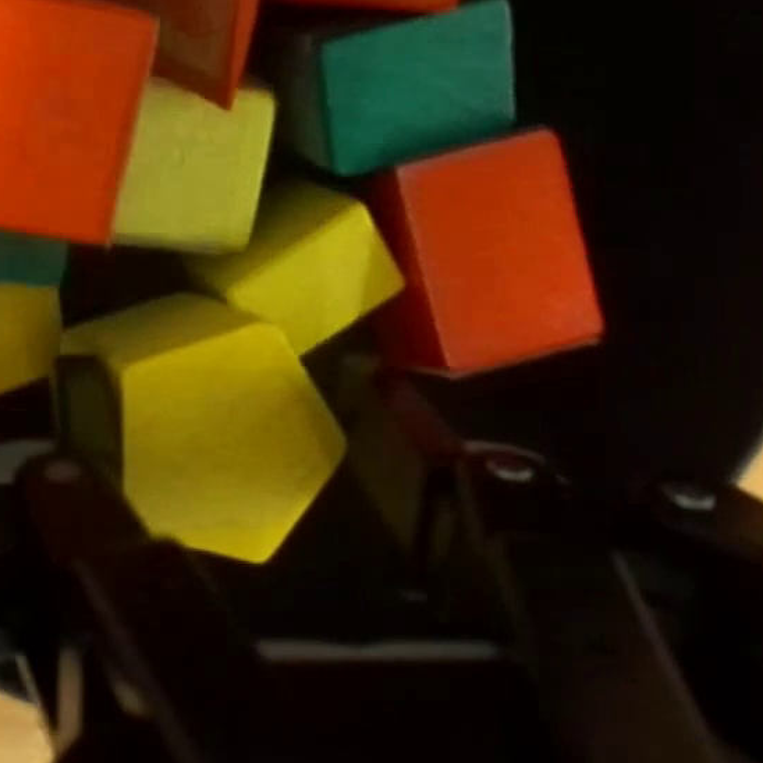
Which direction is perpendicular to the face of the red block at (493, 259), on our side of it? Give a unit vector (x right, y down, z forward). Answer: (0.31, 0.22, -0.93)
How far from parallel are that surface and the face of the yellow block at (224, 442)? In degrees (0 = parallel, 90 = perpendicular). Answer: 14°
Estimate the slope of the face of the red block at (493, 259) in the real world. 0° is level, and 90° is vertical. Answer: 8°
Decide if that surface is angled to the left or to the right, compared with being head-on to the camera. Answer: right
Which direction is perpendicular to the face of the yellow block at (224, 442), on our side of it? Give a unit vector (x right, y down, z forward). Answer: (0.53, 0.24, -0.81)
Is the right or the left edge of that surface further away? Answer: right
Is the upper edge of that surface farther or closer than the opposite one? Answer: closer
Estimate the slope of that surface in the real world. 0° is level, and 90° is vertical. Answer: 10°
